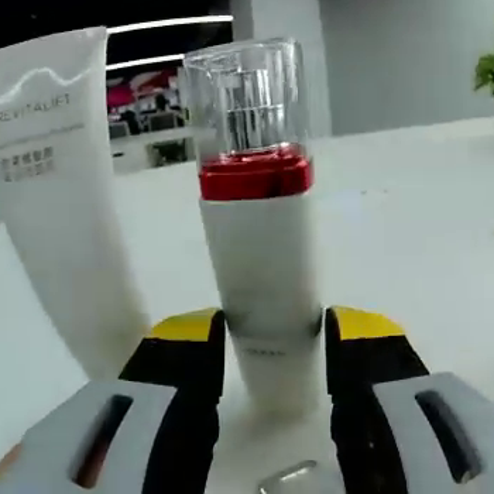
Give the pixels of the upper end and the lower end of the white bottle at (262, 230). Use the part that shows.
(242, 42) and (286, 415)
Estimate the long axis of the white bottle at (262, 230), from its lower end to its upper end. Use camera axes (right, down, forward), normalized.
[-0.12, -0.90, -0.41]
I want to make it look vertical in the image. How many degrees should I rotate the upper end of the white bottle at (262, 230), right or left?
Turn it right by 7 degrees
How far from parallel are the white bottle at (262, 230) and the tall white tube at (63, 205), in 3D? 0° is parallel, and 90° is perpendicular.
3 degrees
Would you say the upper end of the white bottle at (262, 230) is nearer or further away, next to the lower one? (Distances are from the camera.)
Nearer
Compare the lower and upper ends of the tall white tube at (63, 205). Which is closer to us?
Upper
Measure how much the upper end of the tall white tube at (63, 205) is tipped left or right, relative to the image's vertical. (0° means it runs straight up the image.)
Left by 11 degrees
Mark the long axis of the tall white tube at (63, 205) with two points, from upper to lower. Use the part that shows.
(53, 29) and (118, 373)
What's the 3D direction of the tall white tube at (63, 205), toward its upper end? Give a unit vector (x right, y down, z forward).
[-0.08, -0.92, -0.39]
